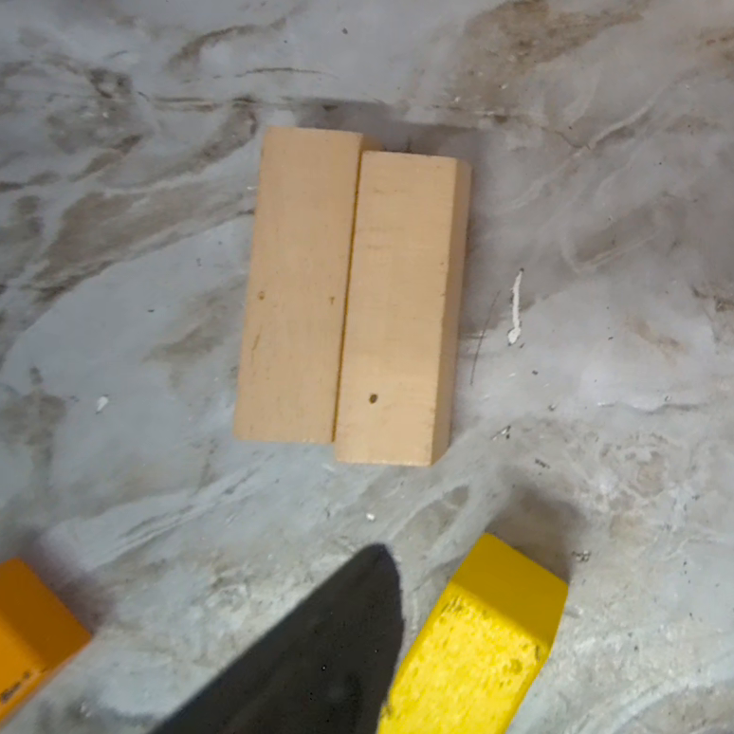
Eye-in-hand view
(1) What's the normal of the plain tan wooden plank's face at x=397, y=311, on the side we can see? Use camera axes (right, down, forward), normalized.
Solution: x=-0.40, y=0.14, z=-0.91
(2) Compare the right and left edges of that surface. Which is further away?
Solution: the left edge
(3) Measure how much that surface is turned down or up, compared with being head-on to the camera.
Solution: down by 4 degrees
